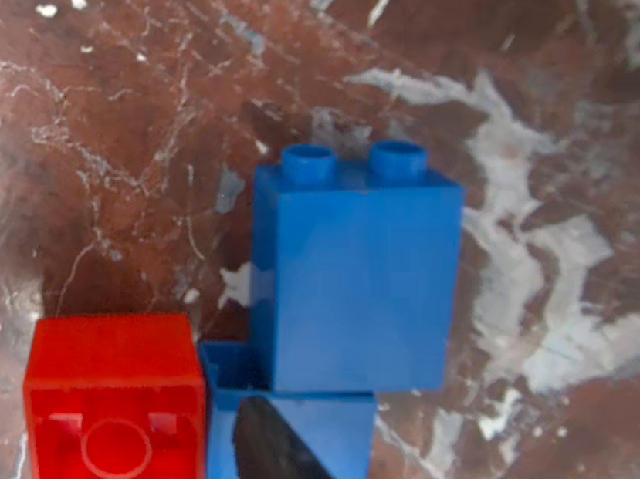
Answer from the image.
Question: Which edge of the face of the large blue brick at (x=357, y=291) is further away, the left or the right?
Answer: the right edge

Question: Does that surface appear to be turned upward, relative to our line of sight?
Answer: no

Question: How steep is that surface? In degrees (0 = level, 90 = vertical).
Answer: 0°

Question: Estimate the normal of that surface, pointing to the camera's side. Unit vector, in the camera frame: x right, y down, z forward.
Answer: [0.35, 0.42, -0.84]

